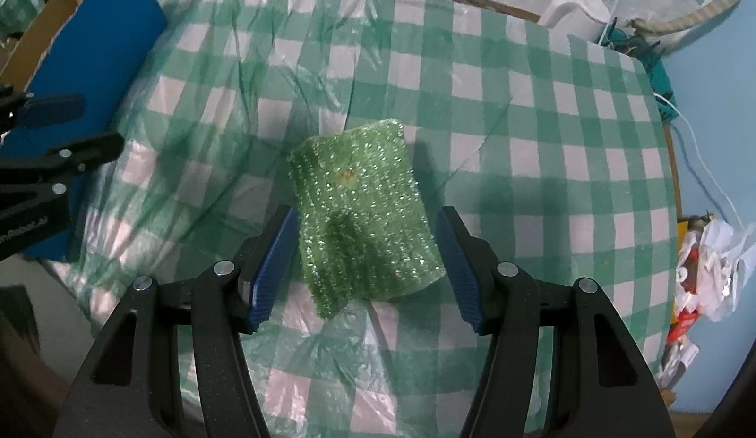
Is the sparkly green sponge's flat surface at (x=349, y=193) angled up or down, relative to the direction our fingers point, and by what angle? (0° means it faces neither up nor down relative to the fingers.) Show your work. Normal (right, down, forward): x=0.12, y=-0.13, z=-0.98
Fingers: x=-0.04, y=-0.51, z=0.86
Result: up by 38 degrees
